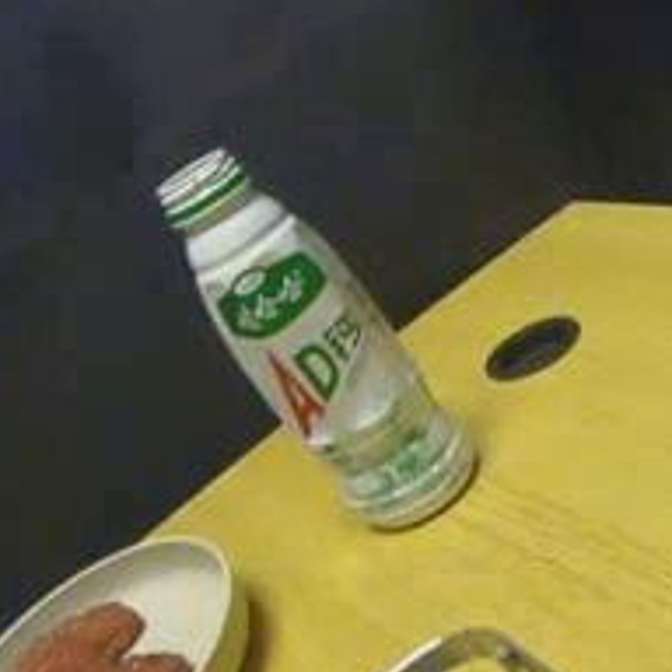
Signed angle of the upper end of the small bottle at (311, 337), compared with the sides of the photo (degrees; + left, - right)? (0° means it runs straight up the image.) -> 37
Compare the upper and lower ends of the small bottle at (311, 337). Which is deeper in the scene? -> lower
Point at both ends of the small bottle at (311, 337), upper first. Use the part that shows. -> (185, 165) and (440, 508)
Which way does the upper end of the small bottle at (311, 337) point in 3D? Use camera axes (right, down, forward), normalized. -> (-0.53, -0.82, -0.21)
